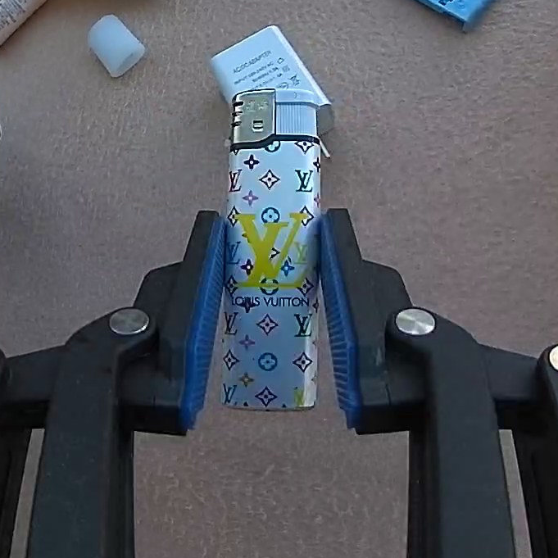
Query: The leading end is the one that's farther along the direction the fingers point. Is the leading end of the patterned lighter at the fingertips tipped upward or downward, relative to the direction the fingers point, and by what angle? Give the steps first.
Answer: Ends: upper (x=273, y=89); lower (x=271, y=410)
Axis, lower to upper (right, down, forward): (0.00, -1.00, 0.02)
Fingers: (-0.02, -0.58, 0.81)
Result: Up by 53 deg.
